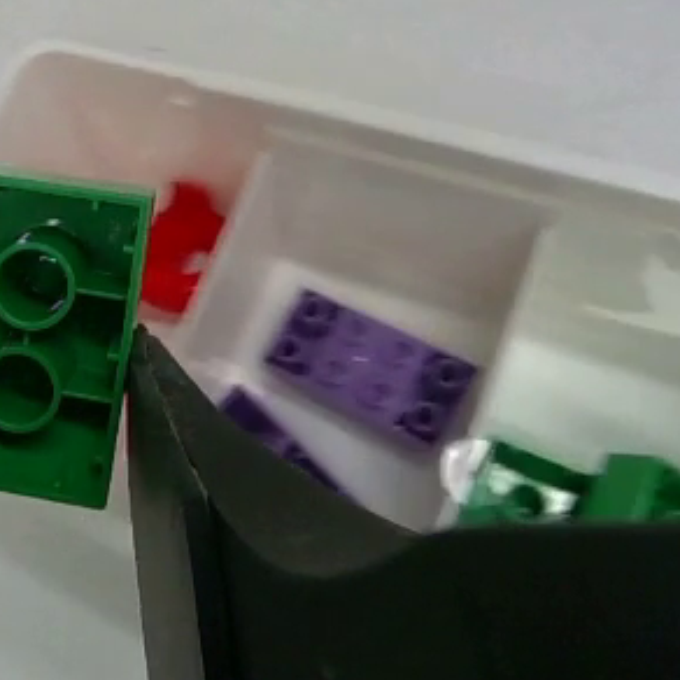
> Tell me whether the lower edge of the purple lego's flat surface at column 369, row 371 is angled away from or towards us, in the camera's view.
towards us
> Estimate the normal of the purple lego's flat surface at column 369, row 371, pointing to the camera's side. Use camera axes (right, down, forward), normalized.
[-0.05, -0.30, -0.95]
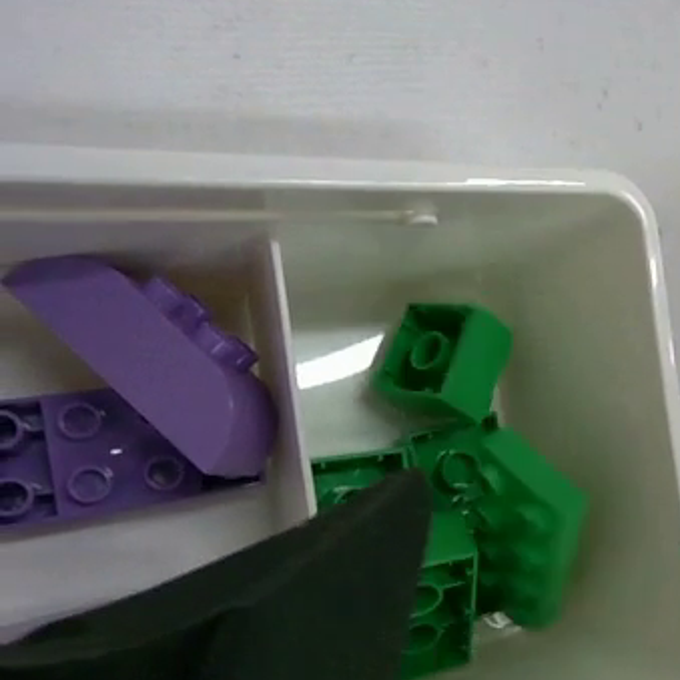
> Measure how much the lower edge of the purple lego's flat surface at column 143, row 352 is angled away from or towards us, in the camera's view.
towards us by 7 degrees
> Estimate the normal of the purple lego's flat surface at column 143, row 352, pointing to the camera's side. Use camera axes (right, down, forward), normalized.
[-0.07, -0.13, -0.99]
